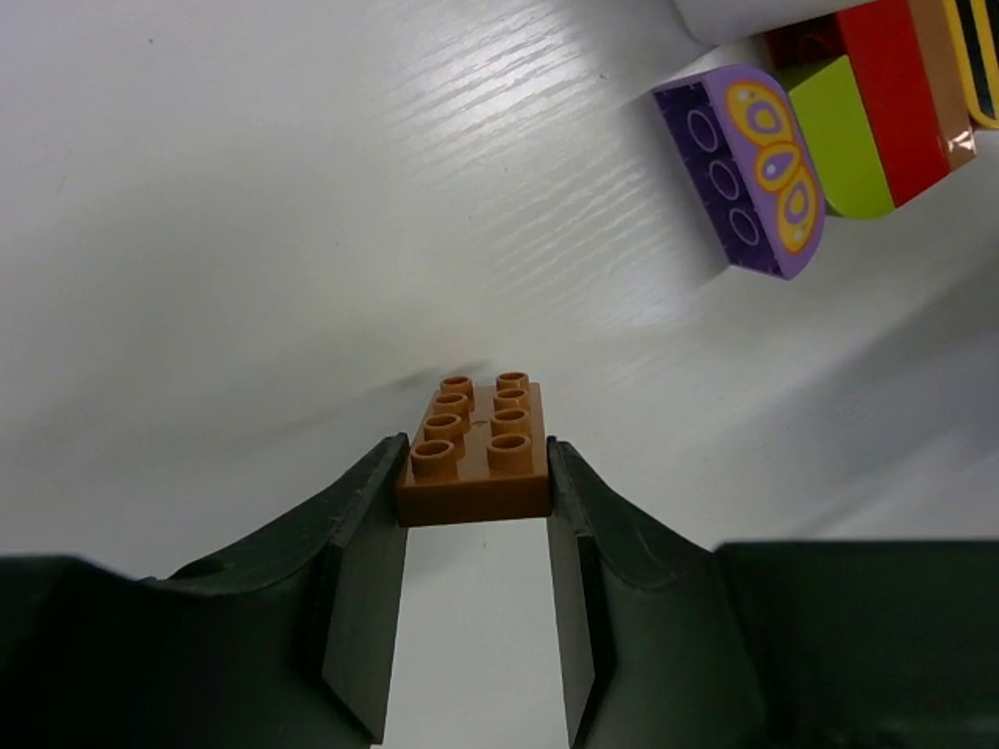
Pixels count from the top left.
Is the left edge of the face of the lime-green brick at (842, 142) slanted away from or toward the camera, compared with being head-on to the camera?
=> toward
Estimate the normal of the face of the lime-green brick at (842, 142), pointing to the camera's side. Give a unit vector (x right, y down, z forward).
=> [0.20, 0.33, -0.92]
